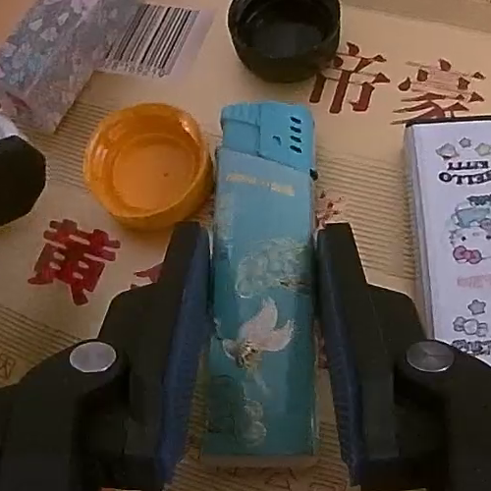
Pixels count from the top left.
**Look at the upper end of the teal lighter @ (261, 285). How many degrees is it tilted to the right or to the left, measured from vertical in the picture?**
1° to the right.

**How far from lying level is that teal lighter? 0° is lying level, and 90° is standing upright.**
4°.

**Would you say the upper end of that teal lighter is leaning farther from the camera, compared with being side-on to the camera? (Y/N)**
Y

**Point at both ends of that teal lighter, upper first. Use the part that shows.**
(263, 102) and (260, 465)

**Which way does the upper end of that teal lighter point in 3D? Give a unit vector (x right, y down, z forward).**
x=0.02, y=-0.94, z=0.33

